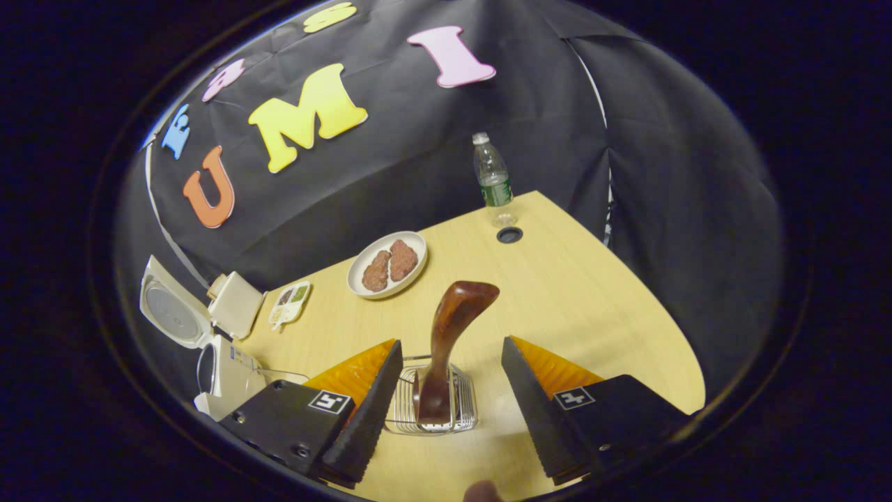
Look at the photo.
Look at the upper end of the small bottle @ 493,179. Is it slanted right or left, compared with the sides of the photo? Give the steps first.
Ends: upper 479,132; lower 504,226
Result: left

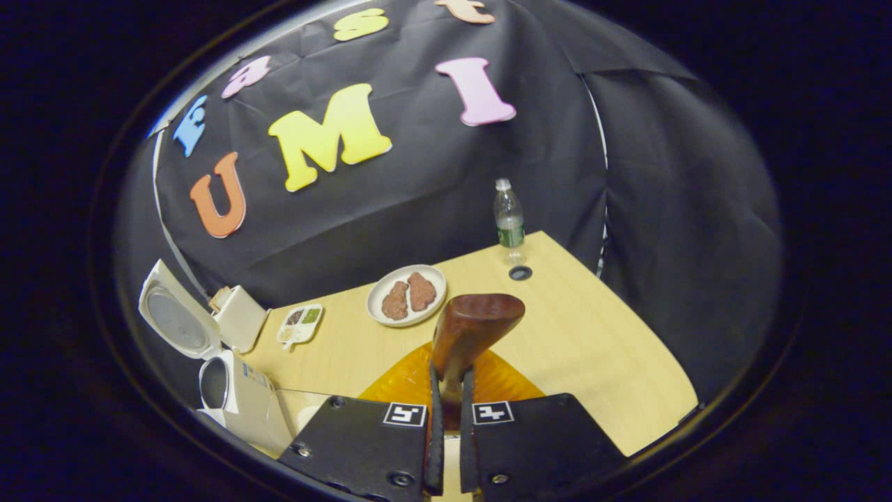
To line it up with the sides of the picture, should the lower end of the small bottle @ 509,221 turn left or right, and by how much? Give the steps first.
Ends: lower 514,265; upper 501,178
Result: turn it 8 deg left

